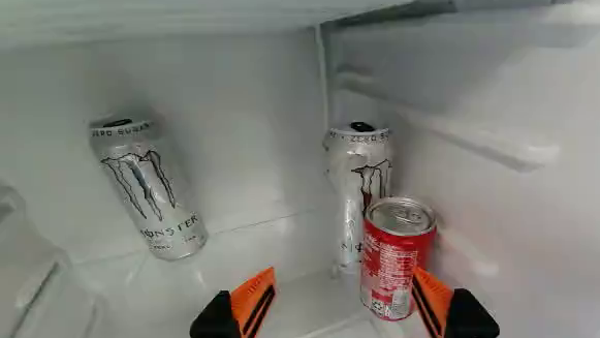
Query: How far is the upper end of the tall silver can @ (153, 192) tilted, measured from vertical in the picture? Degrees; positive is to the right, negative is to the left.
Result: -27
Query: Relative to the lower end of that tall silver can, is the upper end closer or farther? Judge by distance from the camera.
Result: closer
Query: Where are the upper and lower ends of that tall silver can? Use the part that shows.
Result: (115, 116) and (186, 256)
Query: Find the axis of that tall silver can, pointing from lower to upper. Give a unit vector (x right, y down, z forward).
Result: [-0.11, -0.92, -0.37]
